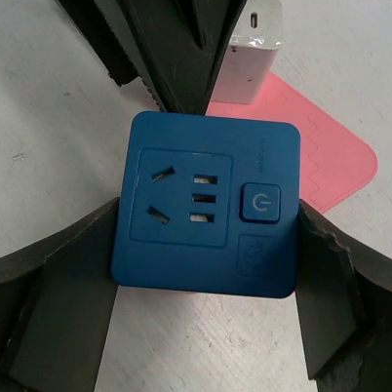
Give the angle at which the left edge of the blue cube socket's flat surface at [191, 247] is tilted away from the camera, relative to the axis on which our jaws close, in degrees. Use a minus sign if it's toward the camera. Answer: -2
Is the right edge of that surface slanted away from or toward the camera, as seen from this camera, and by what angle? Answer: 3° toward the camera
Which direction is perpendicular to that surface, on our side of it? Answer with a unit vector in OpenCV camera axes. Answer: [-0.04, -0.20, -0.98]
